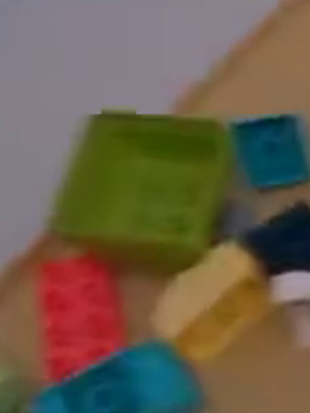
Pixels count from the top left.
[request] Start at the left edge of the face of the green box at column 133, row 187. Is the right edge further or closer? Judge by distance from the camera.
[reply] Closer
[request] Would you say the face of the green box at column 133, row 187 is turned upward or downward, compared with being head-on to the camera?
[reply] Up
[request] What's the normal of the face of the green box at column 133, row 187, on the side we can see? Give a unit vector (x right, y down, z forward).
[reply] [-0.21, -0.42, -0.88]
